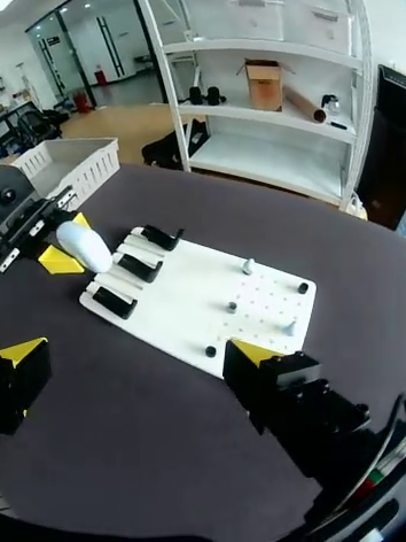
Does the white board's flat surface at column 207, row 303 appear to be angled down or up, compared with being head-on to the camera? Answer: up
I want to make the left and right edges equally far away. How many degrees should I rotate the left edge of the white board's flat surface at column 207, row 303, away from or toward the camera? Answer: turn it toward the camera by 2°
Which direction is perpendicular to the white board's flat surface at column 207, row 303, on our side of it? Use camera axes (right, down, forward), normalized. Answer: x=-0.05, y=-0.56, z=-0.83
